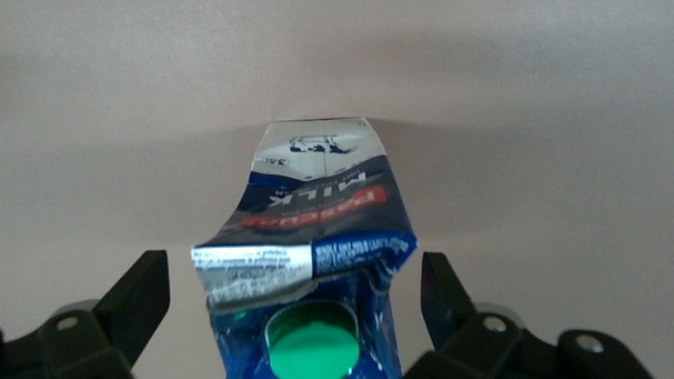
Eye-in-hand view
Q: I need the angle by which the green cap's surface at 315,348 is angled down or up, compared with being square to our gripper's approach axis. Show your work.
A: Normal (right, down, forward): [0.07, 0.42, -0.91]
Fingers: [-0.03, -0.25, 0.97]
Result: down by 10 deg
